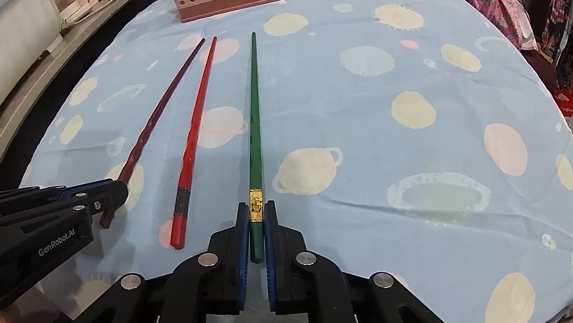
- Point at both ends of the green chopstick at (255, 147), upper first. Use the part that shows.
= (254, 32) and (257, 263)
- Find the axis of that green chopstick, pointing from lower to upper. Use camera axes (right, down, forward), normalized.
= [-0.09, -0.78, 0.62]
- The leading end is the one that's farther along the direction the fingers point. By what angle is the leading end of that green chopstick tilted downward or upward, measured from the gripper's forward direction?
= Up by 33°.
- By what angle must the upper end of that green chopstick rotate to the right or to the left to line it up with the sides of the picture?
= Turn it right by 1°.
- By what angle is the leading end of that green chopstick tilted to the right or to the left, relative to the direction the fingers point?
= Left by 1°.
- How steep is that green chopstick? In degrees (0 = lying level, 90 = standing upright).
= 5°.
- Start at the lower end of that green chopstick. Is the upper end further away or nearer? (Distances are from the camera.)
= Further away.
